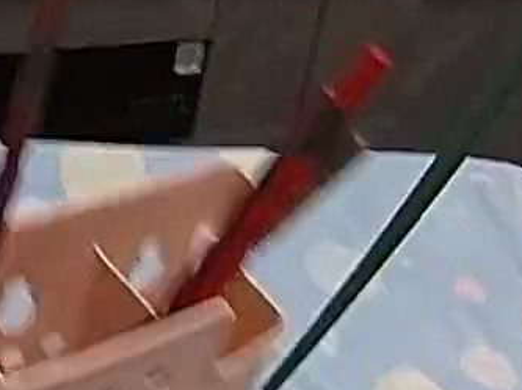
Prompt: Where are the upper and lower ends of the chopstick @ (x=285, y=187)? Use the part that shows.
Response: (x=388, y=53) and (x=177, y=317)

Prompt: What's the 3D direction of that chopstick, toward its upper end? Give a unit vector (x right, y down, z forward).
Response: x=0.58, y=-0.72, z=-0.38

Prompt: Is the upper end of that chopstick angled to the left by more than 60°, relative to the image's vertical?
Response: no

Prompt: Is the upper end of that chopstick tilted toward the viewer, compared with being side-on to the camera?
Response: yes

